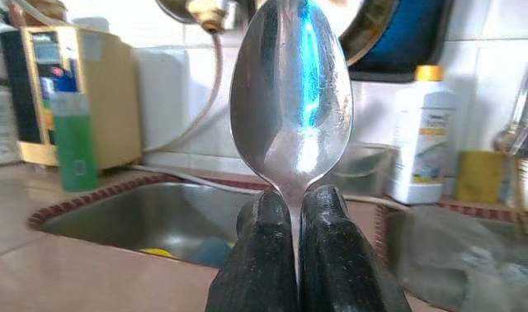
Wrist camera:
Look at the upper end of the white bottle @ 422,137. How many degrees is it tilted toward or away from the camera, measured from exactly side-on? 5 degrees toward
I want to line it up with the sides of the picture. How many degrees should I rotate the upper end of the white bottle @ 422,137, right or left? turn it 7 degrees left
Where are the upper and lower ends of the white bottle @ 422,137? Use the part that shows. 432,65 and 414,205
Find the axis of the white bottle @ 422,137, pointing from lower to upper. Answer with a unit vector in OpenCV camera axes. x=0.02, y=-0.99, z=-0.15
